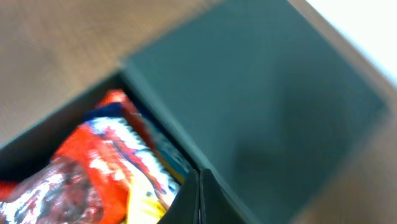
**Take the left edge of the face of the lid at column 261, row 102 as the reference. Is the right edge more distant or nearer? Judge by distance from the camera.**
More distant

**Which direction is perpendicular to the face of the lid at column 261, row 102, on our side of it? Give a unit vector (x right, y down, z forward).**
[0.11, -0.23, -0.97]

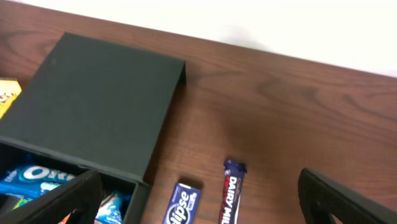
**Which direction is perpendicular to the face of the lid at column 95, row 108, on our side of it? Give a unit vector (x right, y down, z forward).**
[0.06, -0.41, -0.91]

